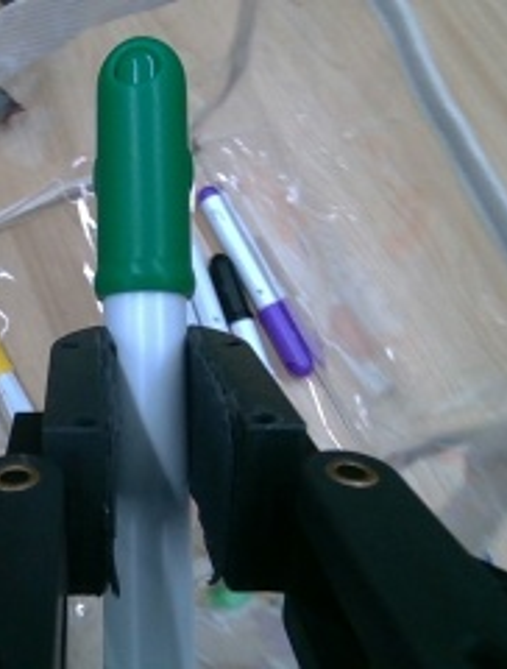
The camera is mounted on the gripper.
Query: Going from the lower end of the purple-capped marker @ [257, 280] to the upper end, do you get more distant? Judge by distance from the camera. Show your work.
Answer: Ends: upper [207, 186]; lower [306, 375]
Axis, lower to upper (right, down, forward): [-0.43, -0.88, 0.20]
Result: Yes.
